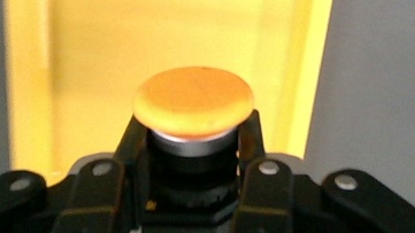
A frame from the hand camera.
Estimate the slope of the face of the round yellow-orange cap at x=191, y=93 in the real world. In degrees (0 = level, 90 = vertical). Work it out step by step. Normal (right, down, forward): [-0.05, -0.80, -0.60]
Up: [-0.03, 0.54, -0.84]
Result: 86 degrees
